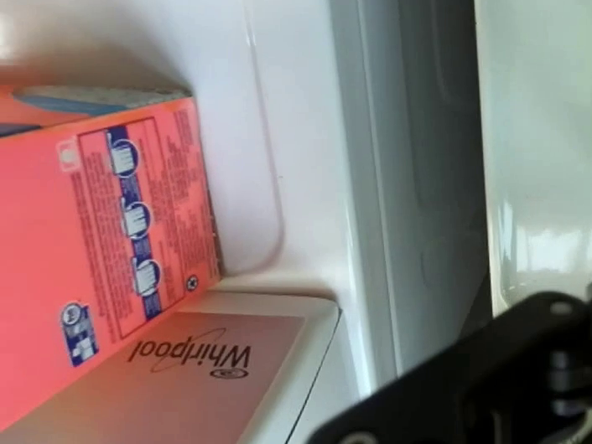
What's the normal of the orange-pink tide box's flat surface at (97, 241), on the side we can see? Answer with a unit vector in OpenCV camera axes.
(0.88, 0.06, -0.46)
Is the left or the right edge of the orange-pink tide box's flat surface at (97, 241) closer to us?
the left edge
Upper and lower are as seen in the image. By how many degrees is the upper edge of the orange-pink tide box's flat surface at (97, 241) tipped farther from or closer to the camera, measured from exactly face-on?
7 degrees closer to the camera
